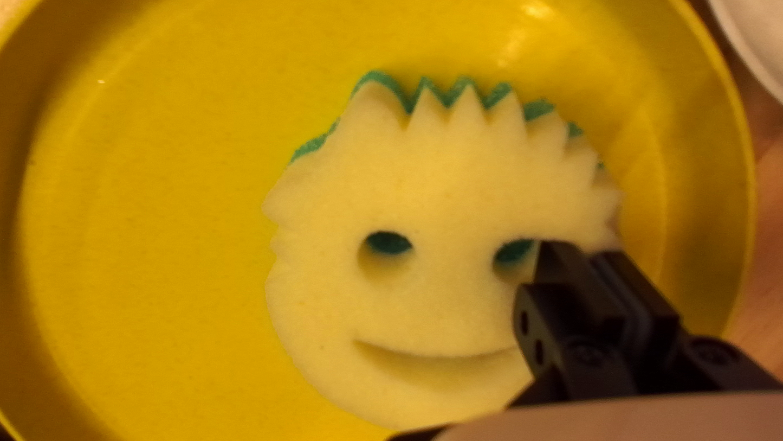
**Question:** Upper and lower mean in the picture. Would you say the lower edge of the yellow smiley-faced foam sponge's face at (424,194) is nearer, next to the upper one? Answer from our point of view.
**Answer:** no

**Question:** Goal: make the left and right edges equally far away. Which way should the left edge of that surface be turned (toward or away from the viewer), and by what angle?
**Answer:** turn it away from the viewer by 4 degrees

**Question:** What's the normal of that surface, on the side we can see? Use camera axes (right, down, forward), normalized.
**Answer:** x=0.02, y=0.28, z=-0.96

